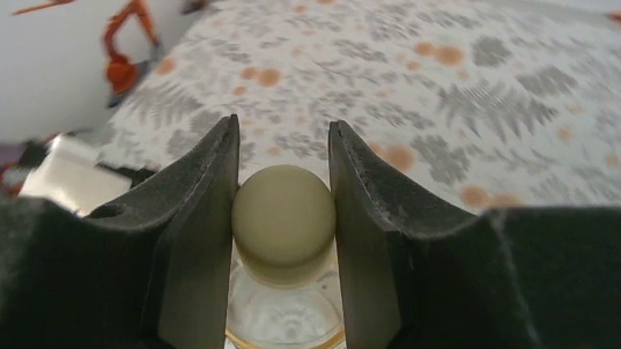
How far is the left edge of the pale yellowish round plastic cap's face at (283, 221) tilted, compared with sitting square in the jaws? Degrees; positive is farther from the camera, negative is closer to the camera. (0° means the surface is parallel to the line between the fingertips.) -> 5
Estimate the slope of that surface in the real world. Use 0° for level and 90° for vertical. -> 14 degrees
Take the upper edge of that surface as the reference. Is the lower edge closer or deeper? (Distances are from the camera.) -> closer
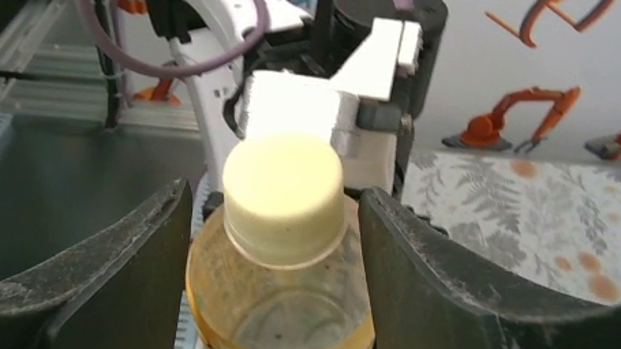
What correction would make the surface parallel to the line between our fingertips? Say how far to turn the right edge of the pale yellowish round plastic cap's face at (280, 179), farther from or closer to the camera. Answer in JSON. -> {"turn": "farther", "degrees": 1}
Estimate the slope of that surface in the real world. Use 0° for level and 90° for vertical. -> 5 degrees
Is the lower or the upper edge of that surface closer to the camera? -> lower
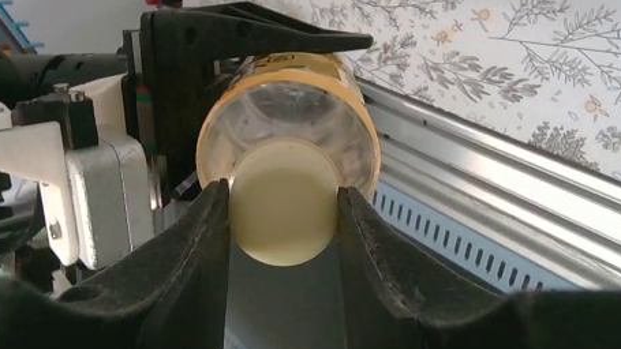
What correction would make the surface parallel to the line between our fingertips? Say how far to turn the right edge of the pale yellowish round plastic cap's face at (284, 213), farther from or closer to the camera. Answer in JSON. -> {"turn": "closer", "degrees": 4}
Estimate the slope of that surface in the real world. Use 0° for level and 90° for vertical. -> 52 degrees
